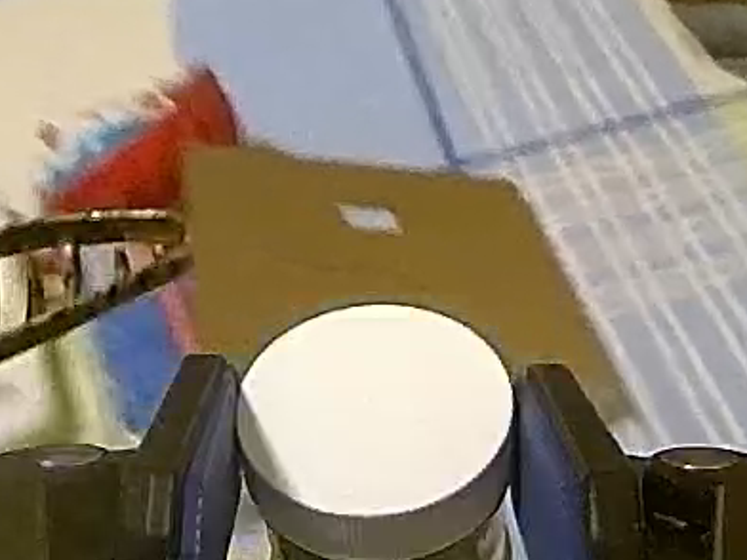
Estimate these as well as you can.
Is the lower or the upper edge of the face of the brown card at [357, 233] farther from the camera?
The upper edge.
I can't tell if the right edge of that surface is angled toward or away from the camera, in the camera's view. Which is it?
Away from the camera.
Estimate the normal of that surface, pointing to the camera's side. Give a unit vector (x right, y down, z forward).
[0.19, -0.80, -0.57]
